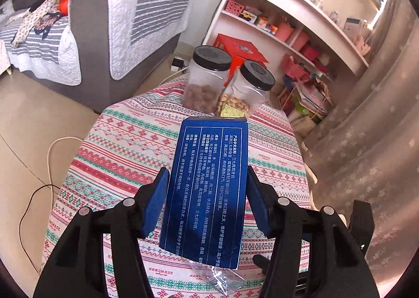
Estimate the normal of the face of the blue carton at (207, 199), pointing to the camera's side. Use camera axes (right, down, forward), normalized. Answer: x=-0.18, y=-0.43, z=-0.88
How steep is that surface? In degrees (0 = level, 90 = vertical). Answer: 32 degrees.
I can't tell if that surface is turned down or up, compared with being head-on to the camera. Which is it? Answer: Up.
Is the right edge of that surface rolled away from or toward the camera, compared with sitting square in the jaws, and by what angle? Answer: 12 degrees toward.
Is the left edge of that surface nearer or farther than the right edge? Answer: Farther.
